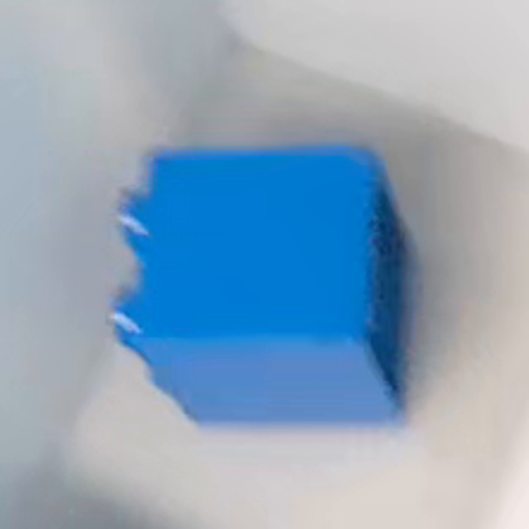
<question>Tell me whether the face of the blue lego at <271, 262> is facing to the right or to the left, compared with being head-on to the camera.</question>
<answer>to the left</answer>
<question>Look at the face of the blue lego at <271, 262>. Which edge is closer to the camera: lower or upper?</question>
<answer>the lower edge</answer>
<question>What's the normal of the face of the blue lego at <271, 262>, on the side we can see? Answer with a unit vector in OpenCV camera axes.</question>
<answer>x=-0.28, y=-0.42, z=-0.87</answer>
